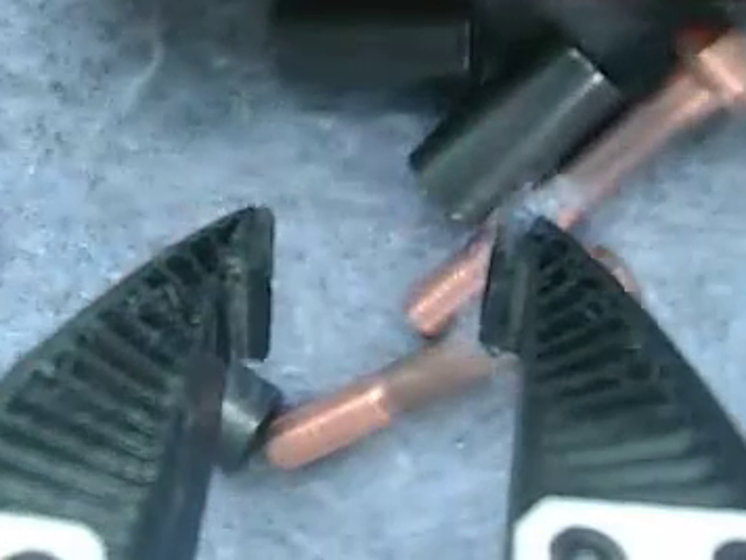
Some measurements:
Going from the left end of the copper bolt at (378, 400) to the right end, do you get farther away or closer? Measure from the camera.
Closer.
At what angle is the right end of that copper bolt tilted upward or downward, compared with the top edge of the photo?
26 deg up.
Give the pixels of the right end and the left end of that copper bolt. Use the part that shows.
(487, 346) and (266, 455)
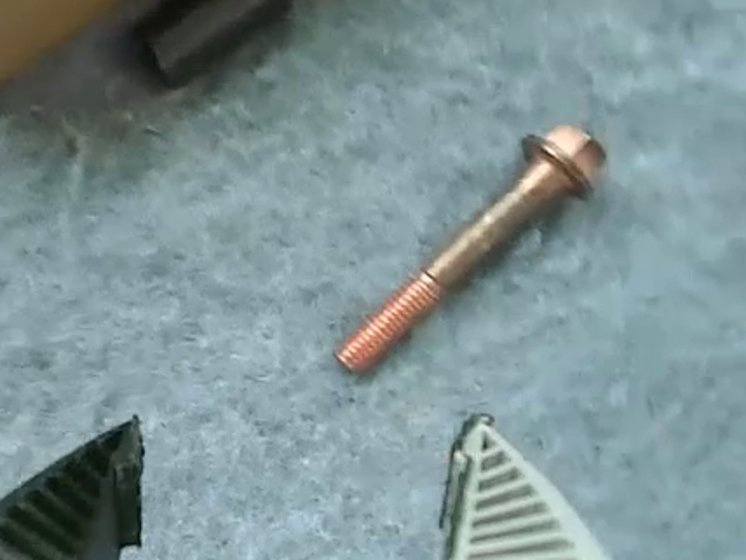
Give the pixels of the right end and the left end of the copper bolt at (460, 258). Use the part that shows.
(591, 136) and (344, 366)
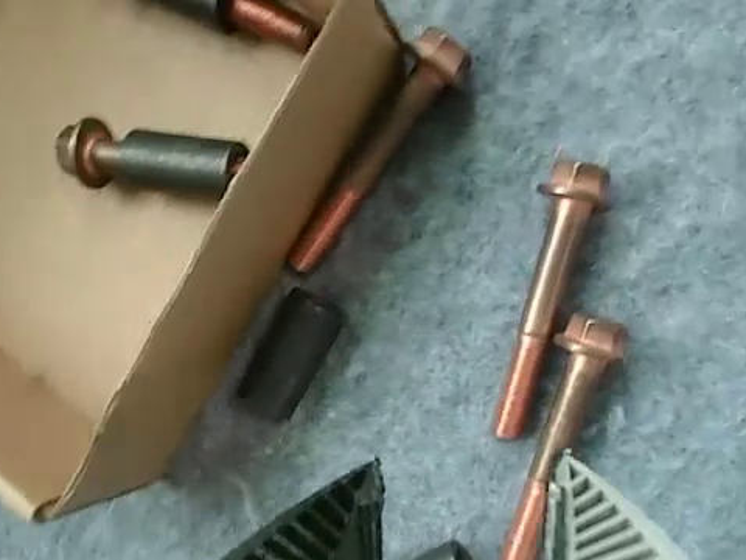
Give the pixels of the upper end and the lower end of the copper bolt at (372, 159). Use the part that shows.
(455, 40) and (295, 270)
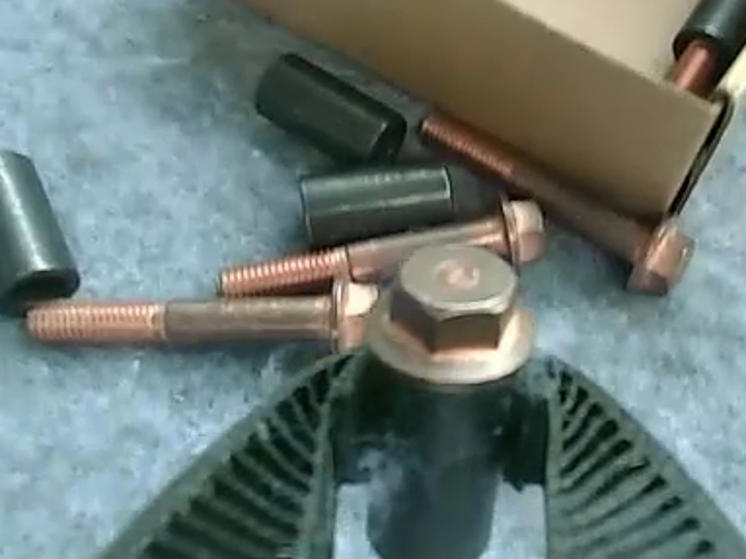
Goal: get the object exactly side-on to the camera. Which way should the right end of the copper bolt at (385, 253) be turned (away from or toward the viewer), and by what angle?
Turn it 1 deg away from the viewer.
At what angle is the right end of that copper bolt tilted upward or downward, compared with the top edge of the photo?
12 deg up.
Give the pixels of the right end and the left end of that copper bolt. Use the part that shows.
(542, 219) and (218, 290)
